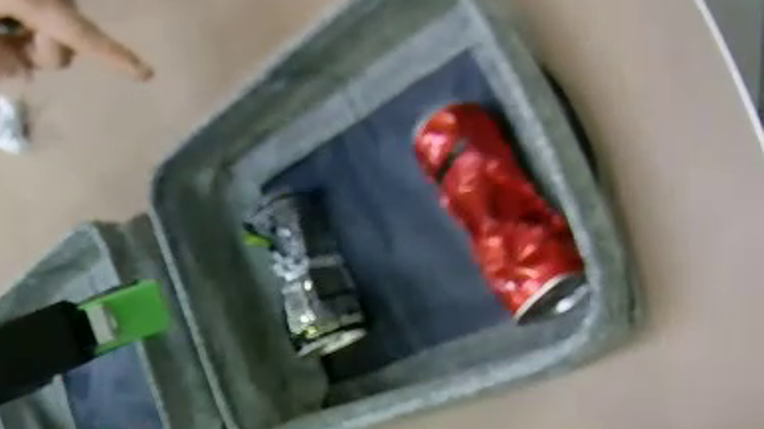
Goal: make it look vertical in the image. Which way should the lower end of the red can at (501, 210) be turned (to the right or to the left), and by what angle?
turn it 31° left

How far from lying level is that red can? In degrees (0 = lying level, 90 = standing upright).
7°

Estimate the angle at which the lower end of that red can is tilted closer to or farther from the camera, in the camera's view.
22° closer

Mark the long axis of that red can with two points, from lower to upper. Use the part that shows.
(559, 313) and (436, 110)

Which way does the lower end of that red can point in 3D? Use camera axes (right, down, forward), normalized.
[0.43, 0.79, -0.44]

